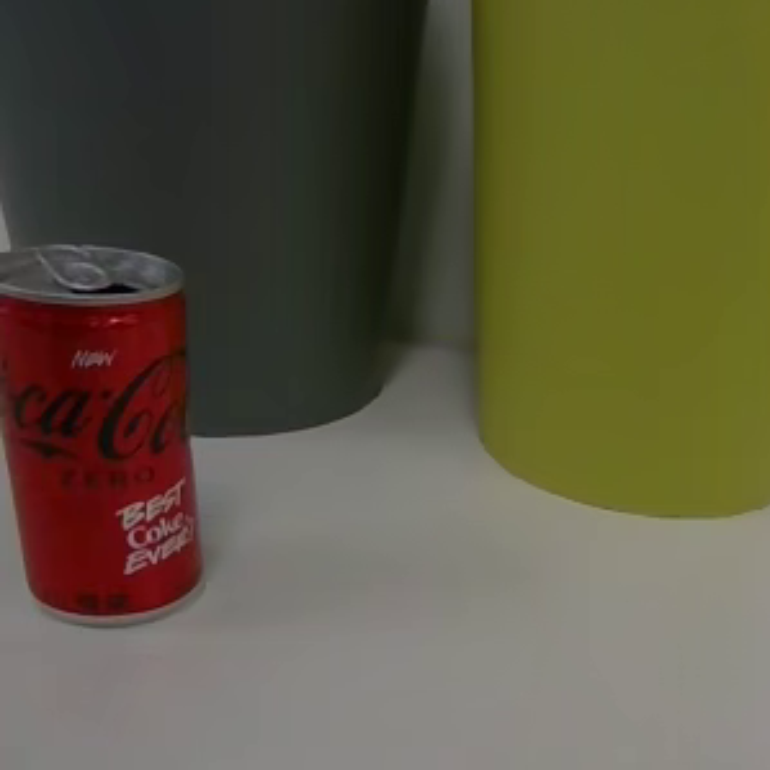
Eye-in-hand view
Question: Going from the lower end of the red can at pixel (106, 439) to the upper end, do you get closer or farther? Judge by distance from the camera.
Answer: closer

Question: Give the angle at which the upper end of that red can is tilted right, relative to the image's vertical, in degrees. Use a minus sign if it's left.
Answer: -2

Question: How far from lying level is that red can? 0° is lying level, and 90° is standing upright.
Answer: 86 deg

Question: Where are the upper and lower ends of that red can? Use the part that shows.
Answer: (101, 247) and (112, 622)

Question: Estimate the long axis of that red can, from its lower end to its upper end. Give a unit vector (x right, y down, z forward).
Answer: x=0.12, y=-0.94, z=-0.32

